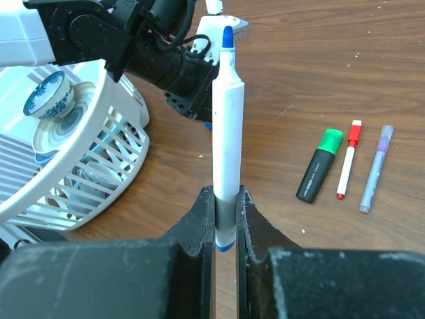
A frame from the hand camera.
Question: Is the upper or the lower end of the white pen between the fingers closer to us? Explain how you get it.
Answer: Ends: lower (x=224, y=251); upper (x=229, y=26)
Axis, upper to lower (right, down, forward): (0.00, 0.88, 0.48)
Result: Upper

